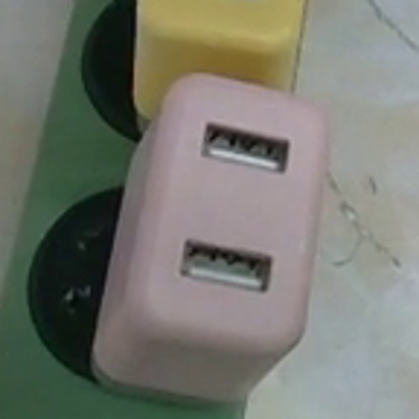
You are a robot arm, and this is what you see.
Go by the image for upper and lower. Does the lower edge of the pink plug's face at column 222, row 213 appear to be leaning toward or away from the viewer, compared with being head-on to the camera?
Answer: toward the viewer
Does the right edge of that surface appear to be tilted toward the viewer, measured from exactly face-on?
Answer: no
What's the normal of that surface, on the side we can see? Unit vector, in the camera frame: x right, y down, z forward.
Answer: (0.14, -0.31, -0.94)
